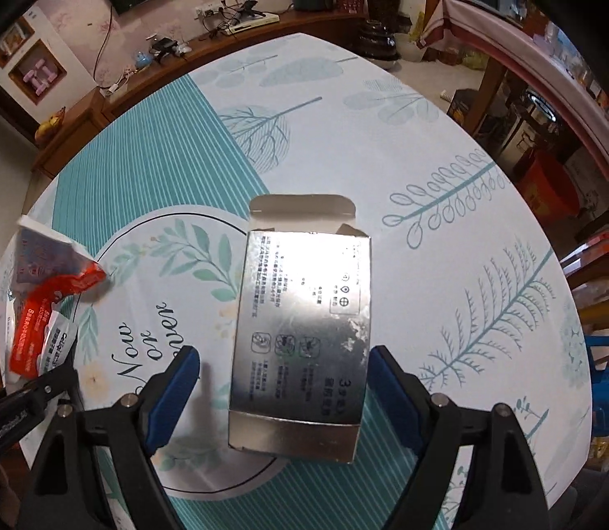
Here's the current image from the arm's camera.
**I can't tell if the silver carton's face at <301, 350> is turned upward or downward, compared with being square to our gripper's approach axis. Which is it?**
upward

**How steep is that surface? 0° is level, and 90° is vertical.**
2°

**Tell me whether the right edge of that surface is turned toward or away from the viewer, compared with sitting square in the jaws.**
toward the viewer

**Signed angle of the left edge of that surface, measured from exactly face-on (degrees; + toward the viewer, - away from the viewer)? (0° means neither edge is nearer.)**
-4

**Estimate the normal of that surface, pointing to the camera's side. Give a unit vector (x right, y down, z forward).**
[-0.05, -0.27, -0.96]

